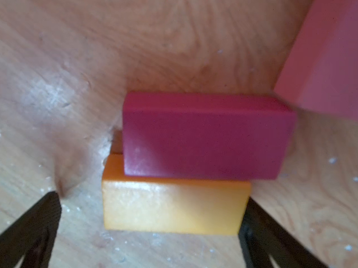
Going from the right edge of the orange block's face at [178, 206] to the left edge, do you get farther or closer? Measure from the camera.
Closer.
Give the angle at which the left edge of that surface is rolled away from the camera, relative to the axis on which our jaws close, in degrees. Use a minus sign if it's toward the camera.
1
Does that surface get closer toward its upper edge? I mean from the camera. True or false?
True.
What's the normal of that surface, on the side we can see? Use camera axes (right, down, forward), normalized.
(0.15, 0.52, -0.84)
